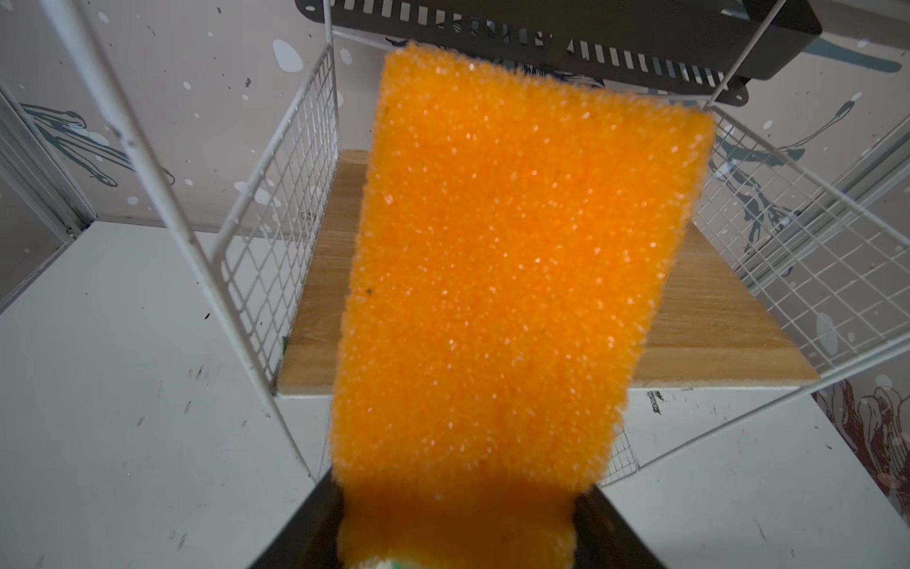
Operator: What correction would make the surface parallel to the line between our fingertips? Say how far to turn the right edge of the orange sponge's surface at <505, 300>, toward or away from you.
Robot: Turn it away from me by 2°.
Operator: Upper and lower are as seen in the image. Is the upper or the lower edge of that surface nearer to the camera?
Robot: Upper.
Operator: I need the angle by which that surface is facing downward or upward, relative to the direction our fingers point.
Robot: Up by 18°.
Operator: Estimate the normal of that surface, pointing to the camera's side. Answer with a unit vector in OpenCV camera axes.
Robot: (-0.01, 0.17, -0.98)
